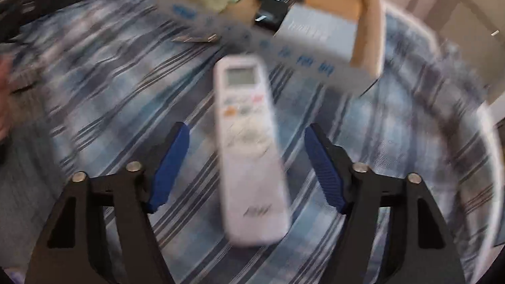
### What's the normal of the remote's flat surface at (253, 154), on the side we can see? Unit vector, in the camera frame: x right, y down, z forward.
(-0.06, -0.25, -0.97)

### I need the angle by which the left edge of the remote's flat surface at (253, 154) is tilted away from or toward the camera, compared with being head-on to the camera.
4° away

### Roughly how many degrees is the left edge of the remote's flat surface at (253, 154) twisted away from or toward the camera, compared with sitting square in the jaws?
6° away

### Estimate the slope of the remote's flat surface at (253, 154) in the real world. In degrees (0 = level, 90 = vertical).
8°

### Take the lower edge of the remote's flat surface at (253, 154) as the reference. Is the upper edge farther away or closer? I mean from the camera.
farther away

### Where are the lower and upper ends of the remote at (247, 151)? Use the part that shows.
(257, 245) and (237, 54)

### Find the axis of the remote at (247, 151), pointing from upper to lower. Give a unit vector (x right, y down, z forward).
(0.11, 0.96, -0.25)

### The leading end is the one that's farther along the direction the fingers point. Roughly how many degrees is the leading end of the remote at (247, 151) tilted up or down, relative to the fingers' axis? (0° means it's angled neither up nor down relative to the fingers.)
41° up

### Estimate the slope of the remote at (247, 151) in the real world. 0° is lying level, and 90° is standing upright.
1°

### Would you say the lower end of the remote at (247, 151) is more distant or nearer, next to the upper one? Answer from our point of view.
nearer

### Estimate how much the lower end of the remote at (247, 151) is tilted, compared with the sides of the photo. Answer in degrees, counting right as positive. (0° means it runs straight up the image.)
6

